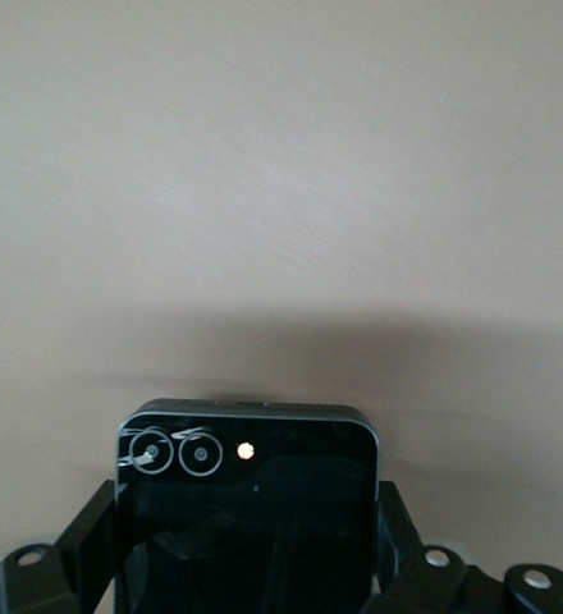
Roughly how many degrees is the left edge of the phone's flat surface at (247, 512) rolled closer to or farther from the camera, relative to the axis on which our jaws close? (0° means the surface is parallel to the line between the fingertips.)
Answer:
closer by 2 deg
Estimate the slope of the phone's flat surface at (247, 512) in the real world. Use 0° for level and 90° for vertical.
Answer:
7 deg
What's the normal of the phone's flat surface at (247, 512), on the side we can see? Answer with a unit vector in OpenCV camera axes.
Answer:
[0.03, 0.01, -1.00]
